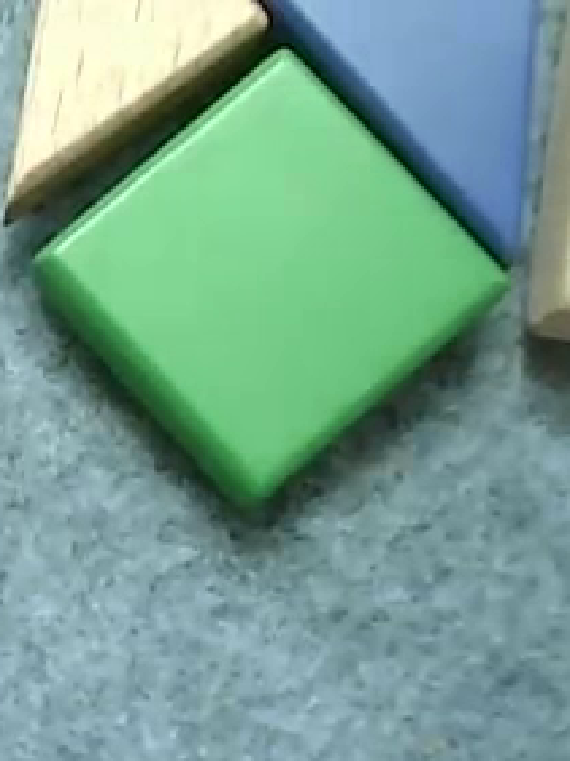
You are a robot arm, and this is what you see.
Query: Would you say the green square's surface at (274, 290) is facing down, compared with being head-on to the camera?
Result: no
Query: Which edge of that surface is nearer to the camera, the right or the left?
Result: left
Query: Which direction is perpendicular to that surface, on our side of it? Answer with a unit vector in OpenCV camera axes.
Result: x=0.24, y=-0.29, z=-0.93
